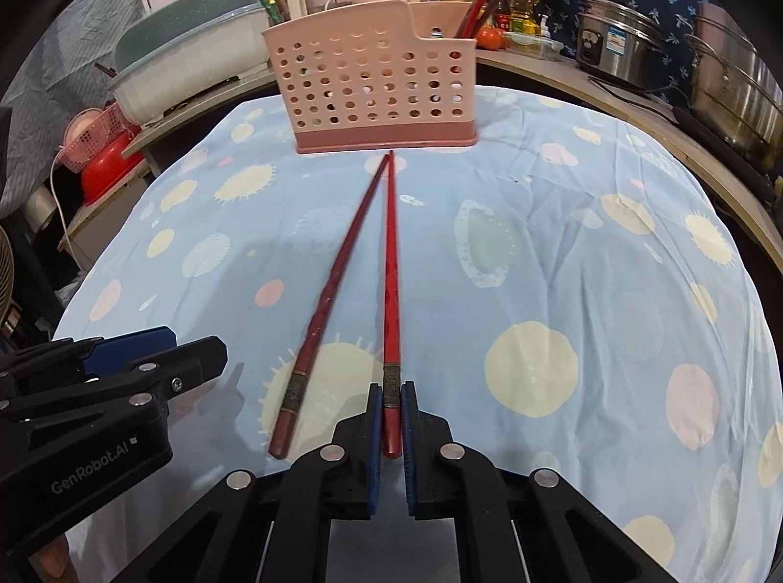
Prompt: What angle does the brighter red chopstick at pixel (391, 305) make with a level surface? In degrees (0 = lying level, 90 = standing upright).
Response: 2°

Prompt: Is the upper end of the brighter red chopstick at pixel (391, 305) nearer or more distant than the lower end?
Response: more distant

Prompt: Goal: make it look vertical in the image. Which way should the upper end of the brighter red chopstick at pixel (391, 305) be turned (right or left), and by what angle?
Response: 0°

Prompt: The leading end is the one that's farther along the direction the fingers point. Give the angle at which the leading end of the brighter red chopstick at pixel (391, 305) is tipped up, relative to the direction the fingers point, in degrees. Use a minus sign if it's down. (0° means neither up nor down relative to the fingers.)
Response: 41

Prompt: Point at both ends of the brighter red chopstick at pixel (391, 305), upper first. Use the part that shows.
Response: (391, 152) and (392, 458)

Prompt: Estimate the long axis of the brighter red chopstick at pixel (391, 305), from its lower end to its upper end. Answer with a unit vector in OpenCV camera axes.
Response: x=0.00, y=-0.78, z=0.63

